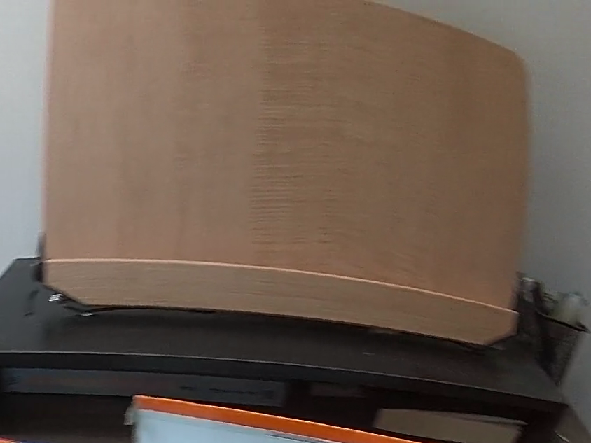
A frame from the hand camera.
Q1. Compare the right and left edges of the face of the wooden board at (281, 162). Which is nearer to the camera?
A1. left

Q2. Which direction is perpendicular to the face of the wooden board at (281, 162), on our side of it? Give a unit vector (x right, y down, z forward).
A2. (0.19, 0.00, -0.98)

